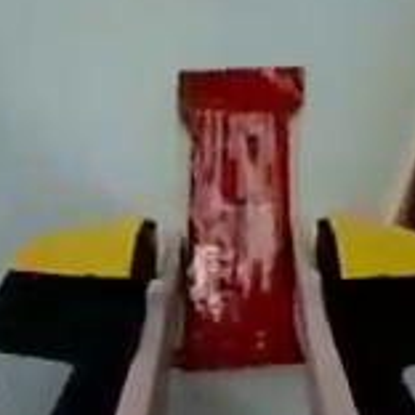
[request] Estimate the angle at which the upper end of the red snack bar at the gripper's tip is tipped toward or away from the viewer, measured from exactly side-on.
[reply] away by 17 deg
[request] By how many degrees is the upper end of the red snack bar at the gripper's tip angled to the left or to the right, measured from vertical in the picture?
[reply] left by 2 deg
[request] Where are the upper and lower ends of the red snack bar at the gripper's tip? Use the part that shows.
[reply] (232, 68) and (242, 369)
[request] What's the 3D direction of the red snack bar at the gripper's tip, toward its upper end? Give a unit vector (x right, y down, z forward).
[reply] (-0.01, -0.96, 0.29)
